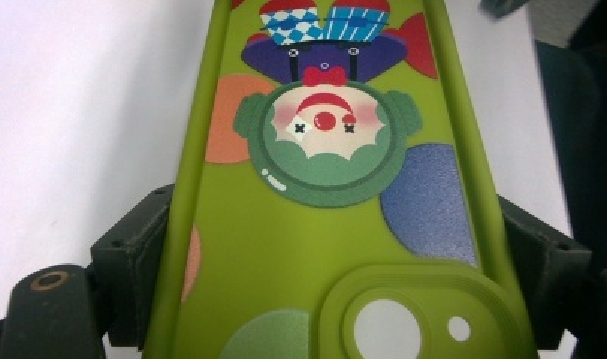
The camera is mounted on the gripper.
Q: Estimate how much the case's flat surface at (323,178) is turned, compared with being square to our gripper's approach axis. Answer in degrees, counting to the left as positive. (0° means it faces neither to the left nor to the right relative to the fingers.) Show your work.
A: Normal (right, down, forward): x=-0.03, y=-0.39, z=-0.92
Fingers: x=-0.04, y=-0.30, z=0.95
Result: 5
